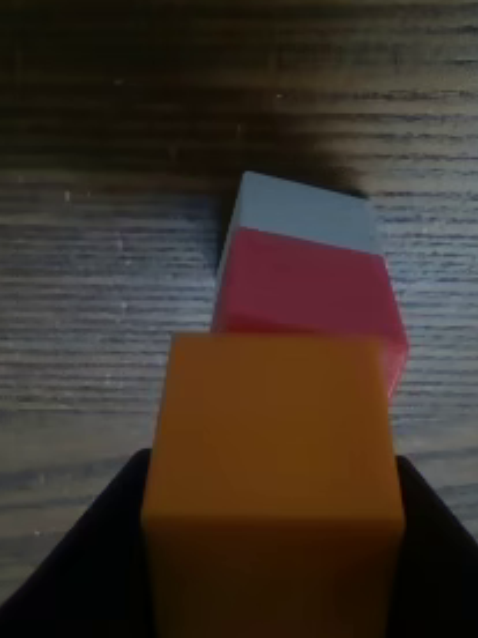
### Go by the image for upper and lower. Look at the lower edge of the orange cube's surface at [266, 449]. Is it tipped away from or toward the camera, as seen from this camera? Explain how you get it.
Normal (right, down, forward): [0.01, -0.73, -0.69]
Result: Toward the camera.

